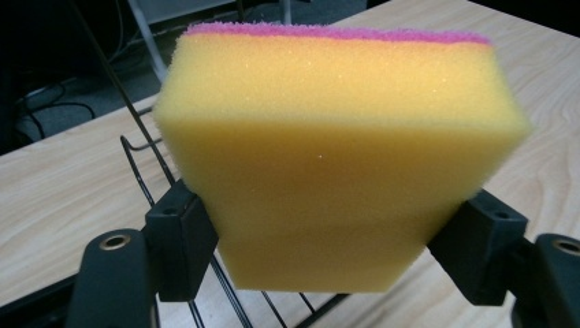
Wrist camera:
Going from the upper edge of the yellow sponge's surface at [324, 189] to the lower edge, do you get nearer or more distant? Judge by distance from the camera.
more distant
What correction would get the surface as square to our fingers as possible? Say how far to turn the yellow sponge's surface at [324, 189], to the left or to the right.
turn it right by 3 deg
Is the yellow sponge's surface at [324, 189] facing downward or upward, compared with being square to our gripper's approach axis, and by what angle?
down by 35 deg
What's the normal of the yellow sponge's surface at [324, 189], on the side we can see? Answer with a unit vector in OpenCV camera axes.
(-0.04, 0.80, -0.60)
